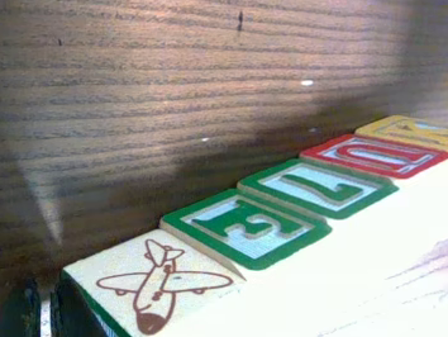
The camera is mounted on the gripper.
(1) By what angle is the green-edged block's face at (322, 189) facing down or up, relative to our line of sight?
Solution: 65 degrees up
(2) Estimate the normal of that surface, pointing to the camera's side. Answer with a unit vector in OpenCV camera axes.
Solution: (0.04, -0.92, -0.39)
